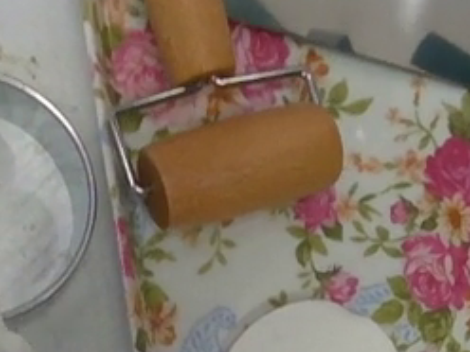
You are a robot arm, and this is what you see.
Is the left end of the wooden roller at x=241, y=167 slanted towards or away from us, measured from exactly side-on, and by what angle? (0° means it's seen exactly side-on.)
21° towards
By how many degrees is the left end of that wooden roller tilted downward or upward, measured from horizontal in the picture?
16° down
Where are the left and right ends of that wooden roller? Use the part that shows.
x=144, y=196 and x=340, y=138
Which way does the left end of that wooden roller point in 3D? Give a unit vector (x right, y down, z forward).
[-0.90, 0.26, -0.34]
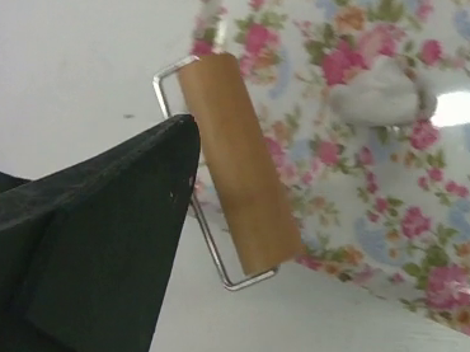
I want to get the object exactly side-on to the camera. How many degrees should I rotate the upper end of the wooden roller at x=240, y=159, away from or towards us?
turn it 6° towards us
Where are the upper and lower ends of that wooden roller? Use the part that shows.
x=203, y=56 and x=279, y=265
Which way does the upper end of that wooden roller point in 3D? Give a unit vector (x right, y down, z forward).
[-0.35, -0.93, 0.07]
